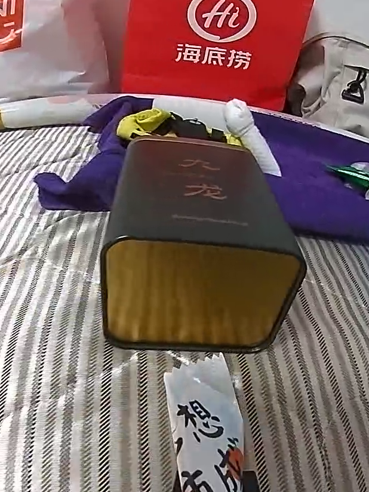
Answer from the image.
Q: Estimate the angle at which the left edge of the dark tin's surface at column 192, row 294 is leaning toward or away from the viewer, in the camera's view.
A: 5 degrees toward
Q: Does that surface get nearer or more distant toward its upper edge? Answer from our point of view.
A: nearer
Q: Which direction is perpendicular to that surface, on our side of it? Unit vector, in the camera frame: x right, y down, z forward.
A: [0.05, 0.59, -0.81]
